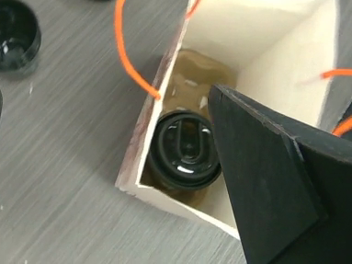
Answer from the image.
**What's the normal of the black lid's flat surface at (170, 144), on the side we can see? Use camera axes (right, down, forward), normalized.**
x=0.31, y=-0.22, z=-0.92

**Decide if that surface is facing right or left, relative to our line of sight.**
right

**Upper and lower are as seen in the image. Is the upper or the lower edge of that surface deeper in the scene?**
upper

